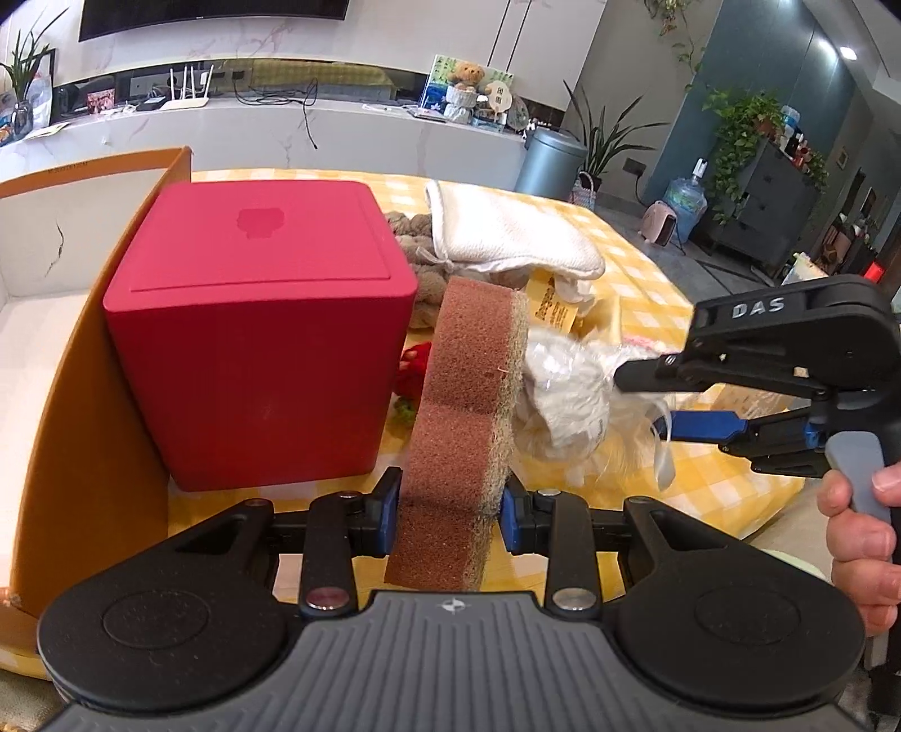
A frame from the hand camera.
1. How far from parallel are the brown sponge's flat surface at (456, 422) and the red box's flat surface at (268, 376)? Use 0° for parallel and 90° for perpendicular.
60 degrees
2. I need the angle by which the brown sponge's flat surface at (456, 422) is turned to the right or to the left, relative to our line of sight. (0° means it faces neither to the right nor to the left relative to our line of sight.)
Left by 2 degrees
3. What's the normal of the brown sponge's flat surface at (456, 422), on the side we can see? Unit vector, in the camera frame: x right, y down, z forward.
[-0.05, -0.16, -0.99]
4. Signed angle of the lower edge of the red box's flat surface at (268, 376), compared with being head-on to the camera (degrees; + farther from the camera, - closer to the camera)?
46
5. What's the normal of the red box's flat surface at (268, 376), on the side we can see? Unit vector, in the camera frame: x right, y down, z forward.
[0.33, 0.70, -0.63]
